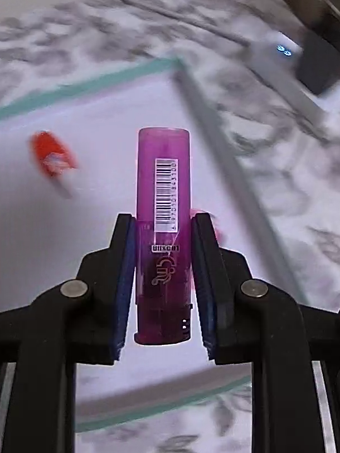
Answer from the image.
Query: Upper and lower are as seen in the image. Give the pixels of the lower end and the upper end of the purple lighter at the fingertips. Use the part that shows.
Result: x=161, y=344 and x=165, y=127
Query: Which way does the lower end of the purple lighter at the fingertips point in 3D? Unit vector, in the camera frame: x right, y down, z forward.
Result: x=-0.01, y=1.00, z=-0.01
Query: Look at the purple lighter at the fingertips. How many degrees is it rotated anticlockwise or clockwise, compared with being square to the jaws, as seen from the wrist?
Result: 1° clockwise.
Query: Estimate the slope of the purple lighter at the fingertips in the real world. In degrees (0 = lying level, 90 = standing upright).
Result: 20°.
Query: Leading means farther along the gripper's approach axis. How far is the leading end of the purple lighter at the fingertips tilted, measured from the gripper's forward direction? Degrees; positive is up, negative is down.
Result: 59
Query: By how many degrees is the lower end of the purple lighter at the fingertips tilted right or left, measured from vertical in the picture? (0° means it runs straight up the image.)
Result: 1° left.
